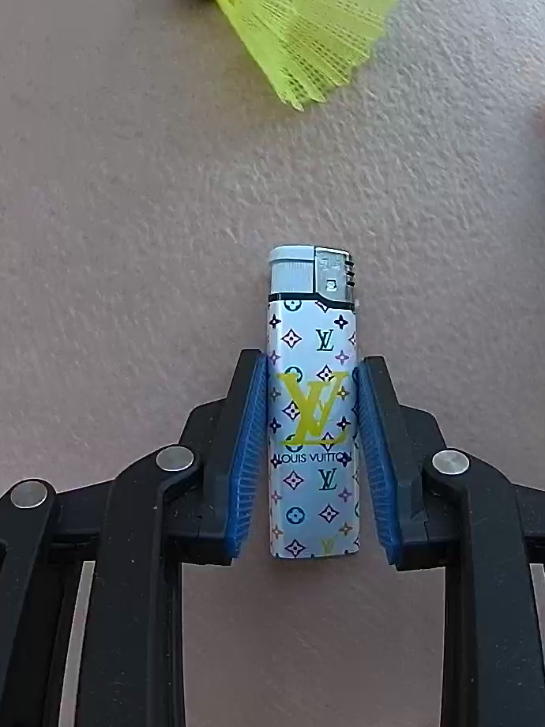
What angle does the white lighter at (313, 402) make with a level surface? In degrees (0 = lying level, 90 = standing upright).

2 deg

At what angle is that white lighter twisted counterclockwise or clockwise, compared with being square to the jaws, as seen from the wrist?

1 deg CCW

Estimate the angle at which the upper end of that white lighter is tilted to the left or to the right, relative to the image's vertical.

1 deg left

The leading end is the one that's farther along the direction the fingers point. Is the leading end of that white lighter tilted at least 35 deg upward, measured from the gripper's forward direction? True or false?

True

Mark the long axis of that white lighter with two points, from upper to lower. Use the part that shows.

(311, 245) and (315, 558)

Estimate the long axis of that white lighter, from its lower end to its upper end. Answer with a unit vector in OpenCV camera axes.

(0.00, -1.00, 0.03)

